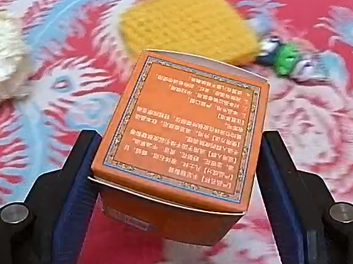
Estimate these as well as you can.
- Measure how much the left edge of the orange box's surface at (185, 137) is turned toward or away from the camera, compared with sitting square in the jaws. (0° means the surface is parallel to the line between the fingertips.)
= 8° toward
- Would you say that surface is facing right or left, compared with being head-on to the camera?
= Right
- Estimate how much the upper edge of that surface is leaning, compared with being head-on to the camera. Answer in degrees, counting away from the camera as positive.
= 27
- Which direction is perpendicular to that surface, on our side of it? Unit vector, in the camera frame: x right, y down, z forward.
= x=0.14, y=-0.47, z=-0.87
